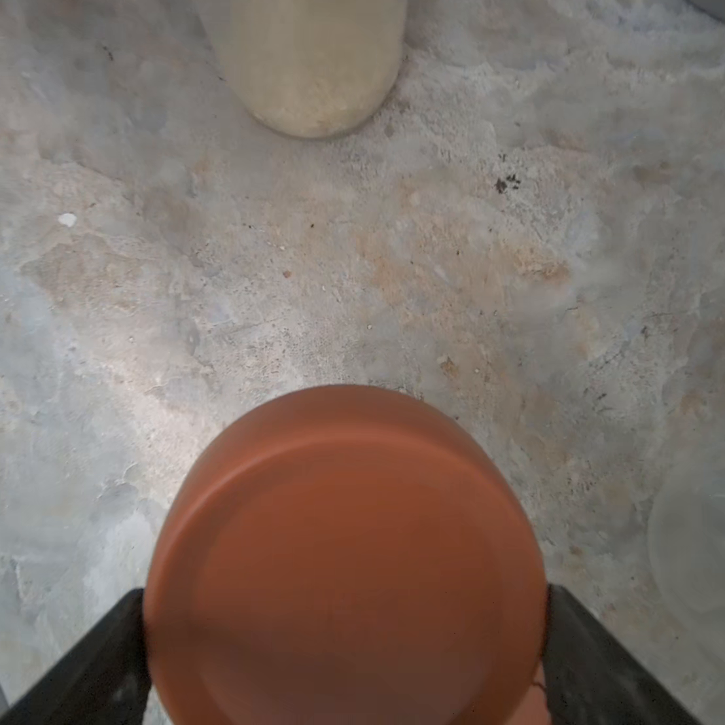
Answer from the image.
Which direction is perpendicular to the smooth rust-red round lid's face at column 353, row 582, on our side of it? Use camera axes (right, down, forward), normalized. x=0.08, y=0.23, z=-0.97
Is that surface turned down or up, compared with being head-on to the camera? down
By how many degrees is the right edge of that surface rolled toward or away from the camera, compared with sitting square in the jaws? away from the camera by 1 degree
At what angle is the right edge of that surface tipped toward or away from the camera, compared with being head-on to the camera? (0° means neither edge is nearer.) away from the camera by 4 degrees
